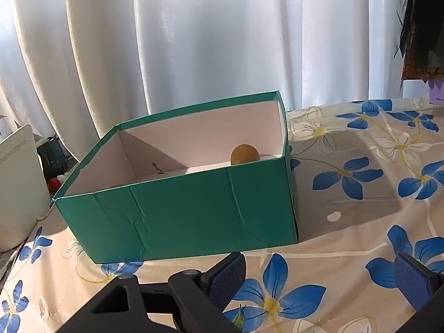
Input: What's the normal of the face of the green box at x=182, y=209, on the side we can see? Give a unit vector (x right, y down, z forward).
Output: x=-0.11, y=0.53, z=-0.84
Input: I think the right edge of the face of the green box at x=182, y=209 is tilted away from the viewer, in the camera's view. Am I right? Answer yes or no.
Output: no
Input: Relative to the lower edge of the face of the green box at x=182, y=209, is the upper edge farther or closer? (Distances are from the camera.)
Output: closer
